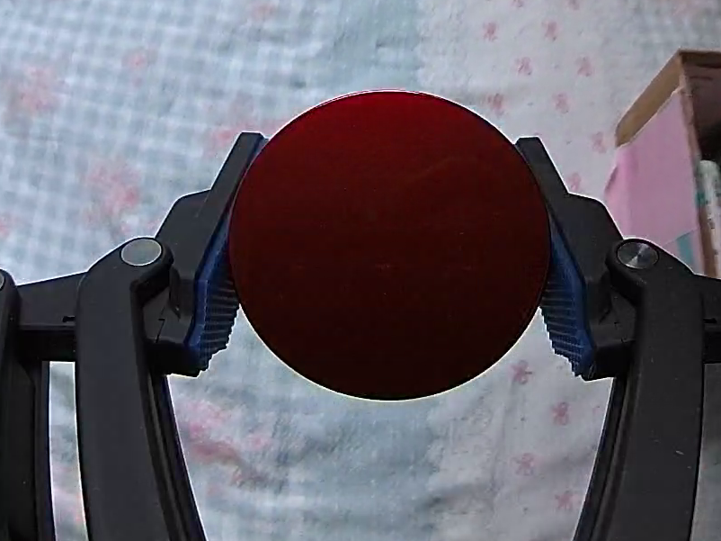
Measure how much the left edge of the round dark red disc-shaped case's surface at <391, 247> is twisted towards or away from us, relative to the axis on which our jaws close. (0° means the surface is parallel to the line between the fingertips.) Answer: towards by 3 deg
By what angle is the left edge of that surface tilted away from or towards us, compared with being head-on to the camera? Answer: towards by 4 deg
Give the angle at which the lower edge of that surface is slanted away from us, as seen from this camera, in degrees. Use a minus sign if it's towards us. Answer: 0
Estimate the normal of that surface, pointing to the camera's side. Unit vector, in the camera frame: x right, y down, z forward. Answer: x=0.01, y=0.05, z=-1.00
